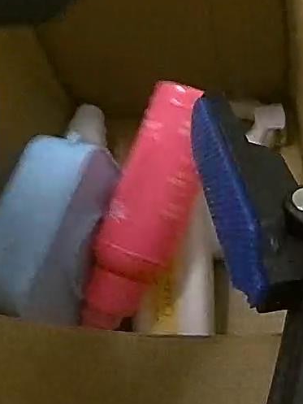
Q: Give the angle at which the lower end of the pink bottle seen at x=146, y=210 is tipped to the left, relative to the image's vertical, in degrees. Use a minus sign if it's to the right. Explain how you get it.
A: Ends: lower x=104, y=331; upper x=182, y=85
Result: 18
